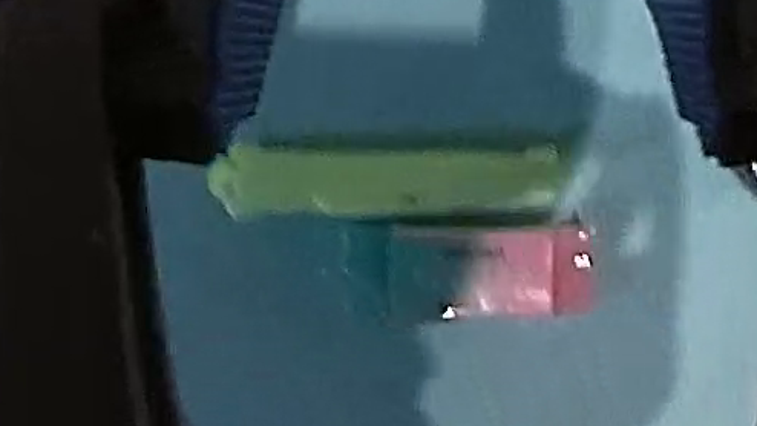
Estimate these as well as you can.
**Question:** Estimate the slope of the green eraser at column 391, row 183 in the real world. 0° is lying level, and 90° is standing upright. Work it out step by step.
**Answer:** Ends: left column 209, row 174; right column 573, row 177
Axis, right to left (right, down, forward): (-1.00, 0.00, -0.09)
Up: (0.04, 0.05, -1.00)
Result: 3°

